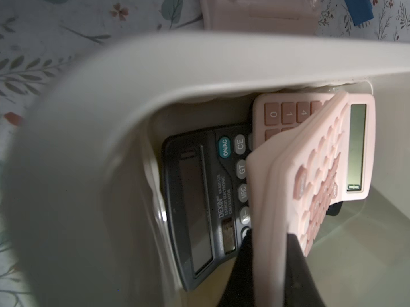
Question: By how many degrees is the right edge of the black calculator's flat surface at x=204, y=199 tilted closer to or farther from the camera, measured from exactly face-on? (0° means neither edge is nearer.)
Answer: Farther from the camera by 21 degrees

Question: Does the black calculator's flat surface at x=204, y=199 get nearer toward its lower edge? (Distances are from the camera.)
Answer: No

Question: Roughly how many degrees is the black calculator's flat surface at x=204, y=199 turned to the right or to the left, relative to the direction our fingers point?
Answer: To the right by 37 degrees

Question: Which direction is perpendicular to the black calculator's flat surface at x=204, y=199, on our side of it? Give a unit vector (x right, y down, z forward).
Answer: [0.31, 0.21, -0.93]

